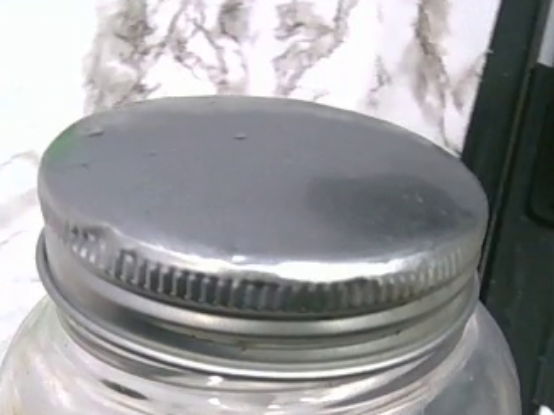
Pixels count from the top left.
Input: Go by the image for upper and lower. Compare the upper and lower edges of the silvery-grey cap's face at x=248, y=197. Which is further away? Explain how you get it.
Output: Normal (right, down, forward): (0.05, -0.91, -0.42)
Result: upper
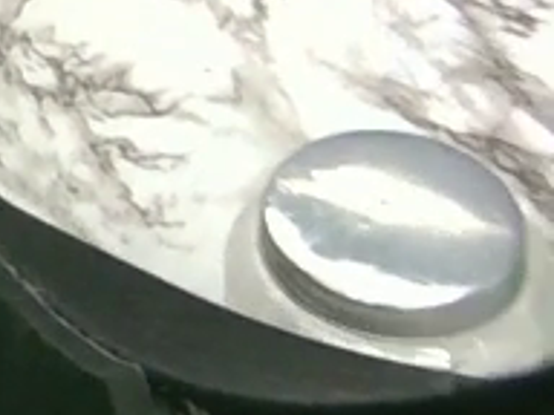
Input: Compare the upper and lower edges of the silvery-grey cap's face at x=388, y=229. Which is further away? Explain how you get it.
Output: Normal (right, down, forward): (-0.01, -0.57, -0.82)
Result: upper
